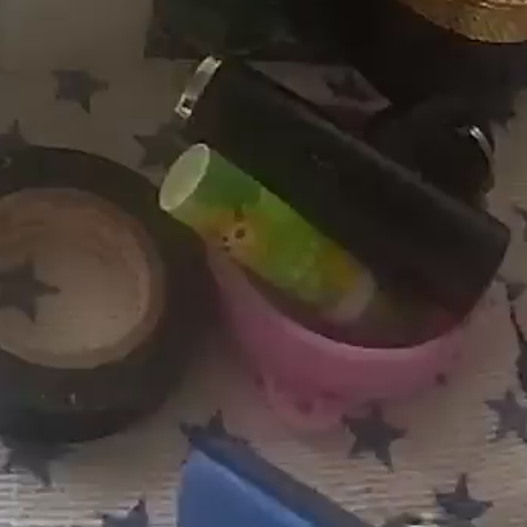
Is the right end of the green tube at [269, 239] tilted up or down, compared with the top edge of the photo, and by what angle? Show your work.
Ends: right [366, 312]; left [171, 167]
Result: Down by 36°.
